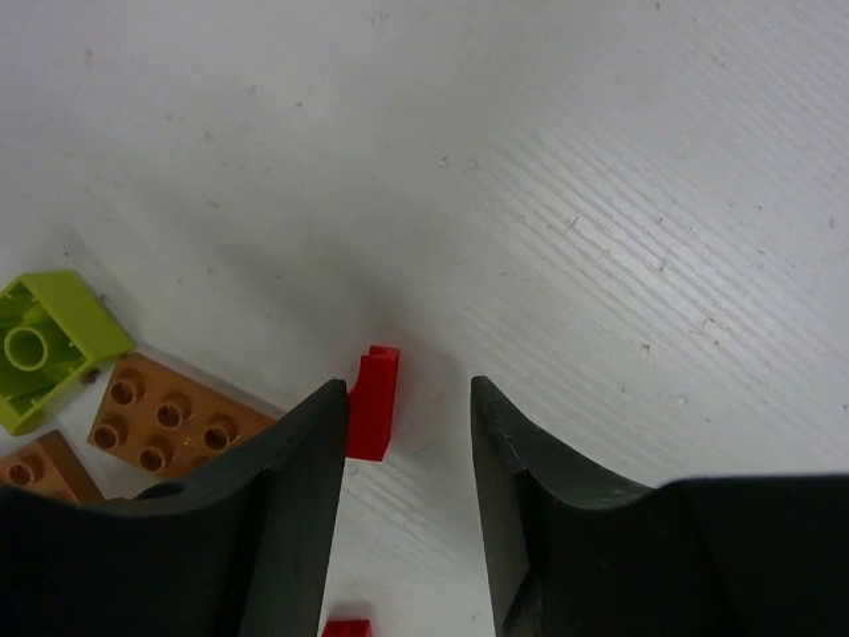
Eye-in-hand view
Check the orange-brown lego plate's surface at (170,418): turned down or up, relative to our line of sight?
down
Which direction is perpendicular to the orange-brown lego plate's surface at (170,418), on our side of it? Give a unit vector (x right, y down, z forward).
x=-0.06, y=0.12, z=-0.99
